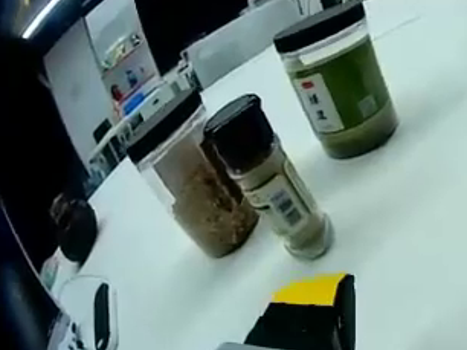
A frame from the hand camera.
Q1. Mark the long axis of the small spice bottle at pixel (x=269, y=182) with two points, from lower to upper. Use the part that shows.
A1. (x=324, y=252) and (x=223, y=107)

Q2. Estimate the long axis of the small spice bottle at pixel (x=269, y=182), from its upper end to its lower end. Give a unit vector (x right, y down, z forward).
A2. (0.58, 0.73, 0.35)

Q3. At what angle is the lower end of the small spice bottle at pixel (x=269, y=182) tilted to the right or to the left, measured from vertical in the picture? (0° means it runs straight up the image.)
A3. Right by 35°

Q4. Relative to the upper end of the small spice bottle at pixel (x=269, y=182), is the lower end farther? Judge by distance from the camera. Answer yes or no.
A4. Yes

